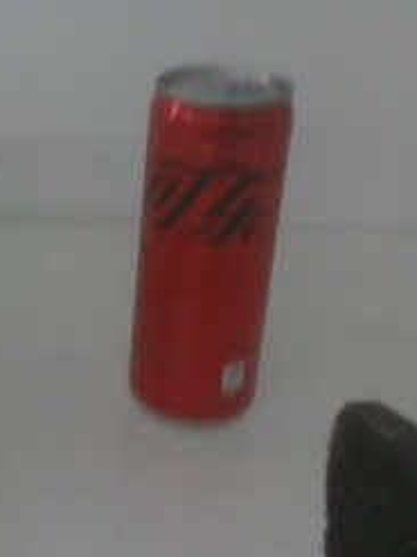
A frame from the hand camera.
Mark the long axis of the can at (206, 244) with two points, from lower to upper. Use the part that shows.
(184, 421) and (228, 67)
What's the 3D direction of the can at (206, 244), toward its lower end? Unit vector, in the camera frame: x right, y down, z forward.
(-0.11, 0.86, 0.50)
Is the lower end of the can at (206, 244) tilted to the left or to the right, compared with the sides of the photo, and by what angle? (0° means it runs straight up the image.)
7 degrees left
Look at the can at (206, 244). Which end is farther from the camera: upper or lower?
lower
